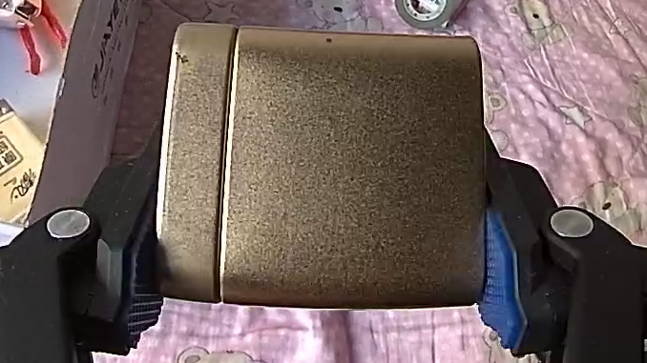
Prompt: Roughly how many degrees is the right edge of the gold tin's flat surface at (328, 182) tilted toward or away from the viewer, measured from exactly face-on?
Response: Away by 5 degrees

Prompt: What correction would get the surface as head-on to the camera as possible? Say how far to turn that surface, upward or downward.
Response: Turn it down by 3 degrees

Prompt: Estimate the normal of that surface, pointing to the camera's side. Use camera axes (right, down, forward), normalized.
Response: [0.07, -0.05, -1.00]

